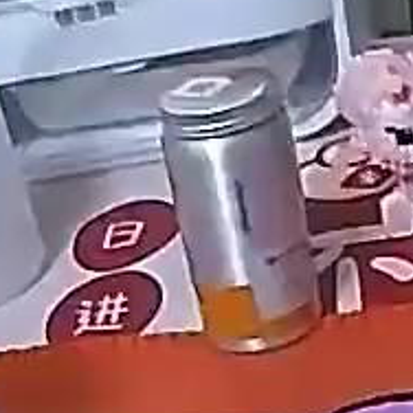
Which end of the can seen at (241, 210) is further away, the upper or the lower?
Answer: Lower.
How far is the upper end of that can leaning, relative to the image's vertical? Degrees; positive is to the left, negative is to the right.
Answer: 14
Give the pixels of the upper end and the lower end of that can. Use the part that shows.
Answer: (208, 72) and (276, 348)
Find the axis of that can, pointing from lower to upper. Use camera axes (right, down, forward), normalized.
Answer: x=-0.24, y=-0.90, z=-0.36
